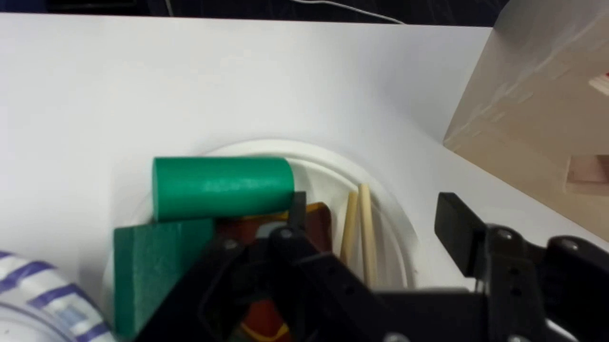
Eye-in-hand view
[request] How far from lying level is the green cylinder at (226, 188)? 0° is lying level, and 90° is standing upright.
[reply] 7°
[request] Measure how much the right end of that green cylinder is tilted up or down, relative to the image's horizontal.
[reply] up by 4°
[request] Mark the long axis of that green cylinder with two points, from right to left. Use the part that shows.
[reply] (293, 183) and (152, 193)
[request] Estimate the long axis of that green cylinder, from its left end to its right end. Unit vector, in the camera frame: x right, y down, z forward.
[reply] (0.95, -0.06, 0.32)
